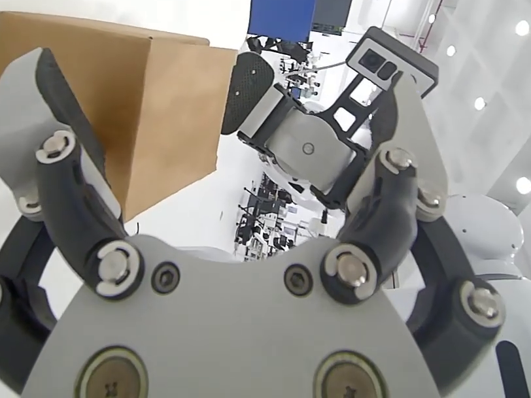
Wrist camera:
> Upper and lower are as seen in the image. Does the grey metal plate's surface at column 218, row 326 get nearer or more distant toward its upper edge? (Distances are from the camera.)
more distant
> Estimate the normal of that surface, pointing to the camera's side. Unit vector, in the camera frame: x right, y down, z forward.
(0.08, -0.60, -0.80)
